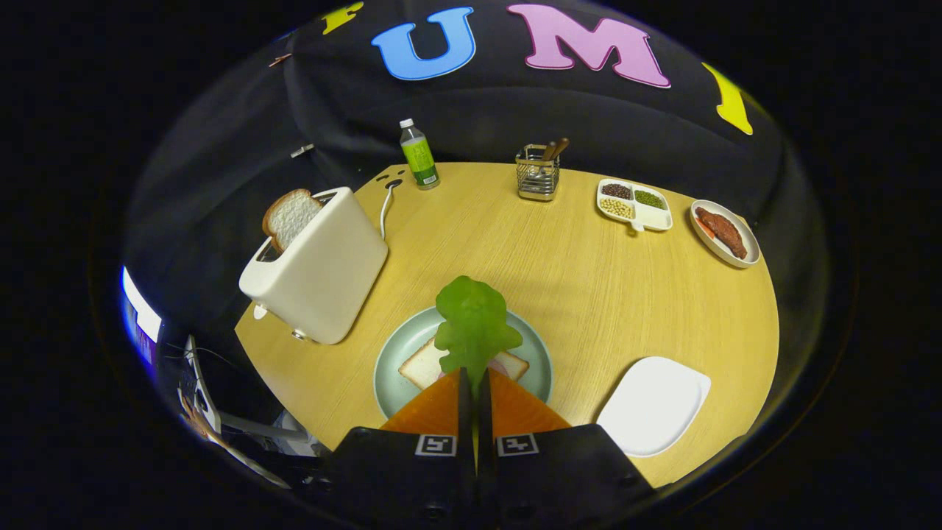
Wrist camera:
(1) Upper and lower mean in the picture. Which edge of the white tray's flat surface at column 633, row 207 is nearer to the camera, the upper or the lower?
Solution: Lower
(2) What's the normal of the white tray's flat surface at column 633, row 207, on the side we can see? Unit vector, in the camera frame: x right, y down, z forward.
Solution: [-0.22, -0.62, -0.75]
